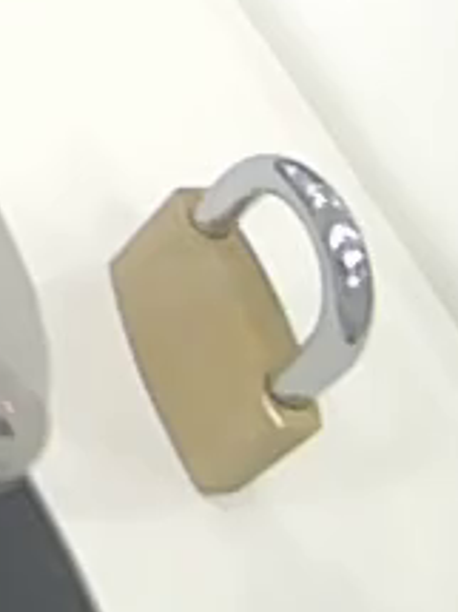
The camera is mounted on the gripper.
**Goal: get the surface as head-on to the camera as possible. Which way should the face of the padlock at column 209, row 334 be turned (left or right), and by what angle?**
Turn it right by 51 degrees.

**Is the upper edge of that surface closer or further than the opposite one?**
Closer.

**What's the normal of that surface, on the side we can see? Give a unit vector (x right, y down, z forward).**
(-0.76, 0.12, -0.64)

